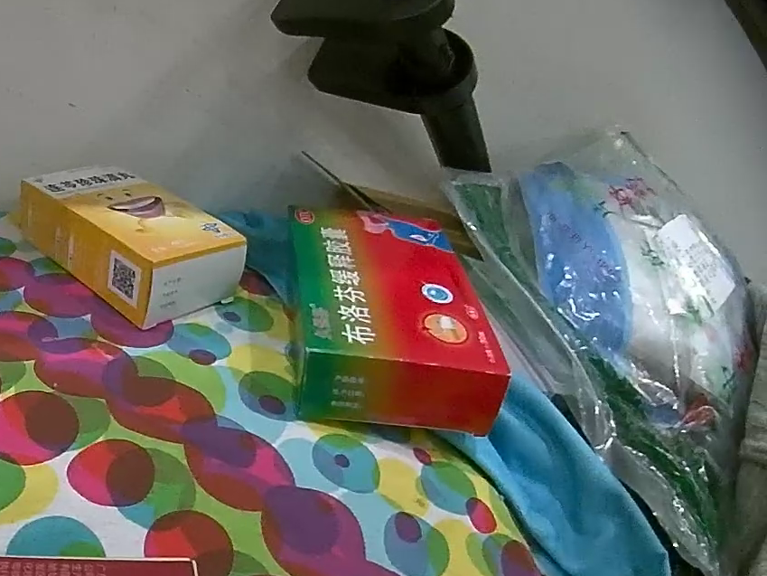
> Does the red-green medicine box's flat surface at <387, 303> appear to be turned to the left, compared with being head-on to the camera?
No
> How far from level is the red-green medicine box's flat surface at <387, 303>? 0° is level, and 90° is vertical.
13°
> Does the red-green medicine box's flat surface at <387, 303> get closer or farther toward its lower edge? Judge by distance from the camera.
Closer
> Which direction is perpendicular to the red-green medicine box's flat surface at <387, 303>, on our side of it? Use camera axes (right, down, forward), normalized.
[0.19, -0.84, -0.51]
